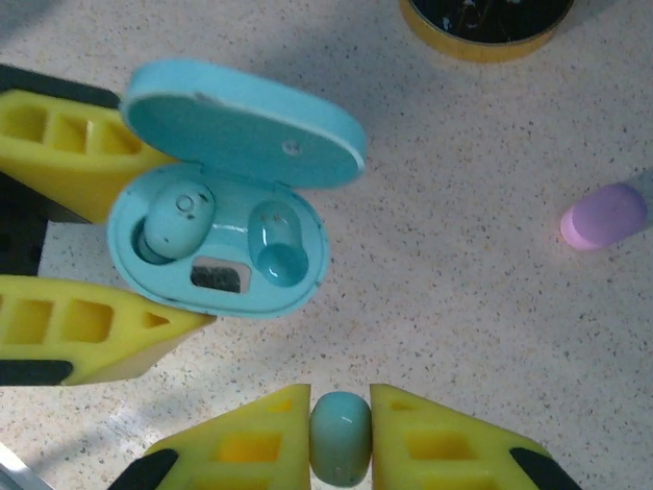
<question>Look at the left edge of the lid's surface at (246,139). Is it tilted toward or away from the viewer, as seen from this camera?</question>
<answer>Away.</answer>
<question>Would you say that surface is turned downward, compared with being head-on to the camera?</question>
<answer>Yes.</answer>
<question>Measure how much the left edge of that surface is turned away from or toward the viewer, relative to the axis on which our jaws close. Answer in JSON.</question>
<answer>{"direction": "away", "degrees": 8}</answer>
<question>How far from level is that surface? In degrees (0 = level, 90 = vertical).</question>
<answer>89°.</answer>
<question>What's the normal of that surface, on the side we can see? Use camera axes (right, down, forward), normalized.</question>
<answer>x=-0.13, y=0.96, z=-0.23</answer>
